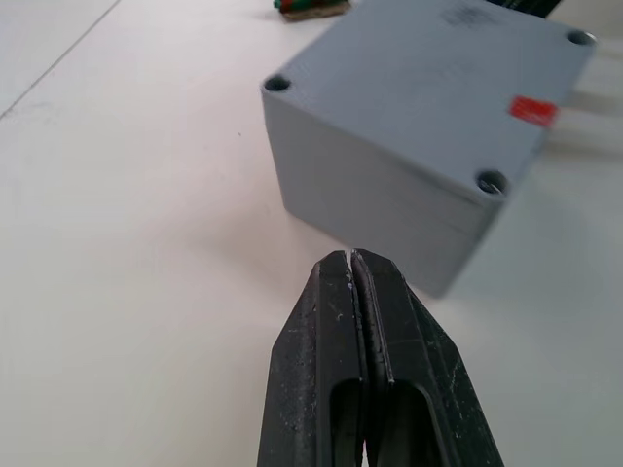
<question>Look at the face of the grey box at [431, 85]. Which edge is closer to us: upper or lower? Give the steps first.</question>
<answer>Normal (right, down, forward): [-0.04, -0.53, -0.85]
Result: Lower.</answer>
